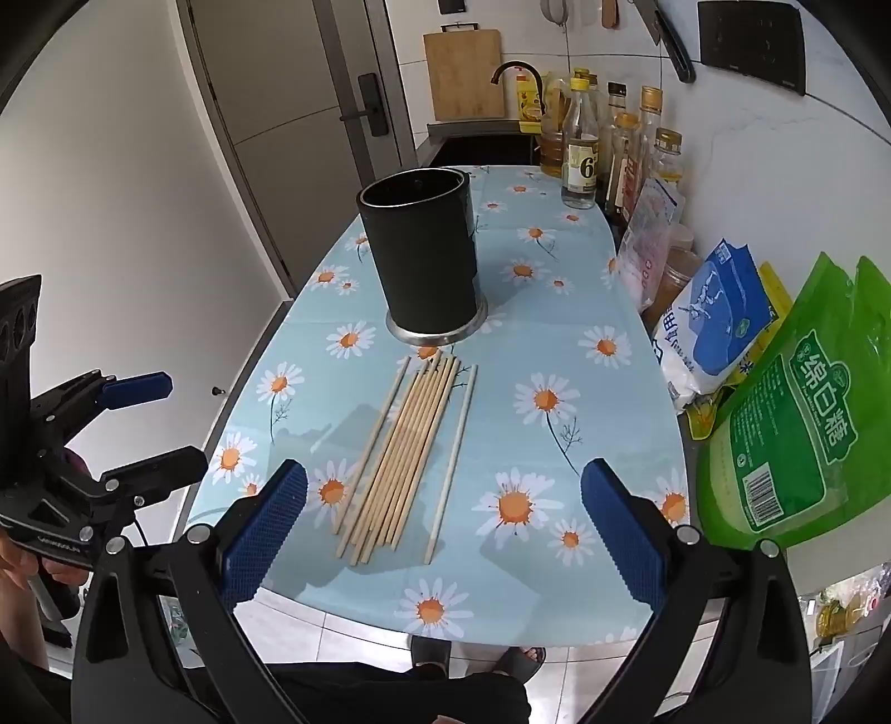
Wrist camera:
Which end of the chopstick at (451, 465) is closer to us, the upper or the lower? the lower end
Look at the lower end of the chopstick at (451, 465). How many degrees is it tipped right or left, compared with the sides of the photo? 14° left
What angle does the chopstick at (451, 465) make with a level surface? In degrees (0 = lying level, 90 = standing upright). 1°
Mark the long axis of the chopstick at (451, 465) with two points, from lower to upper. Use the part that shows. (426, 564) and (475, 364)
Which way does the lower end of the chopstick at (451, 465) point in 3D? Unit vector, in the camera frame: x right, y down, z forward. [-0.23, 0.77, -0.60]
